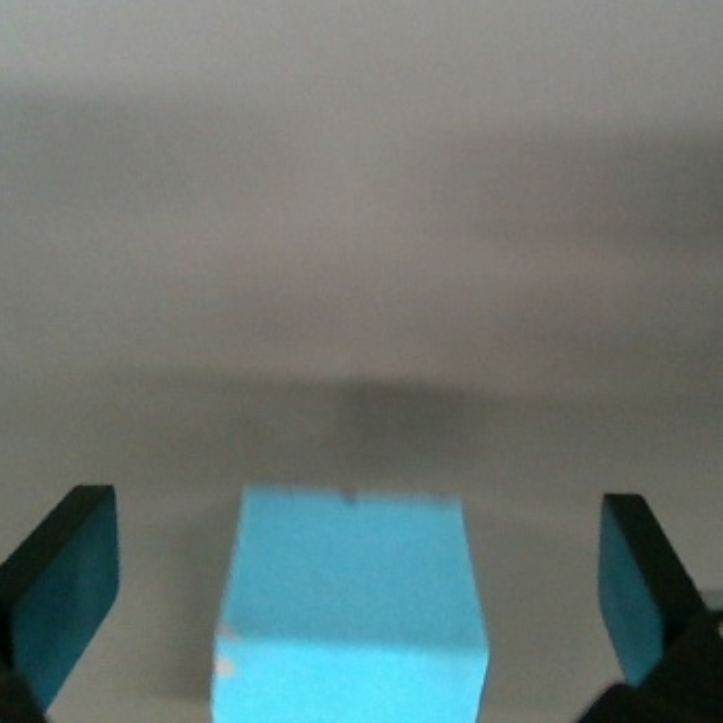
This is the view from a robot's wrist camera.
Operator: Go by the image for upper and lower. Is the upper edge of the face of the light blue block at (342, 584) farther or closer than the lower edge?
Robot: Farther.
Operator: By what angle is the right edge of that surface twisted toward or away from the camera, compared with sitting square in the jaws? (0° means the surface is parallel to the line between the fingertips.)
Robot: Away from the camera by 7 degrees.
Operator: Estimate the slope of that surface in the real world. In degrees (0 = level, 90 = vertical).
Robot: 89 degrees.
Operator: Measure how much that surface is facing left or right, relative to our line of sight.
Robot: Right by 5 degrees.
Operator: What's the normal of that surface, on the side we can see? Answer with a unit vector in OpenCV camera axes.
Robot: (0.08, -0.88, -0.46)
